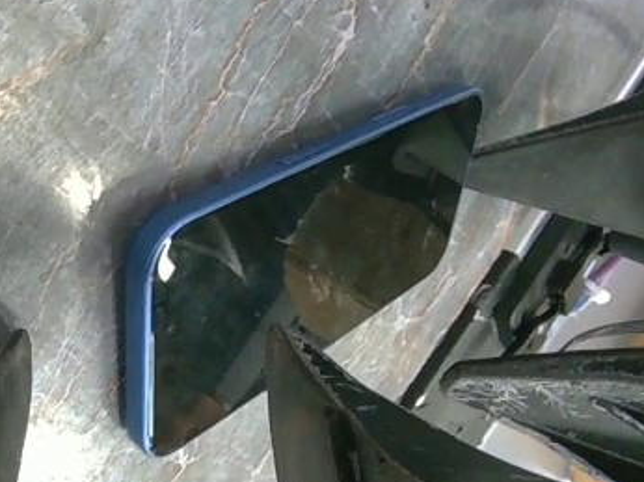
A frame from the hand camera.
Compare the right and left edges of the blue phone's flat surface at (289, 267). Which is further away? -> the right edge
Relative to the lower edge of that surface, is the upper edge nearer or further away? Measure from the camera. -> nearer
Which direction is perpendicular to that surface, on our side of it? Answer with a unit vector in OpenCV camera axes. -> x=0.79, y=0.39, z=-0.47
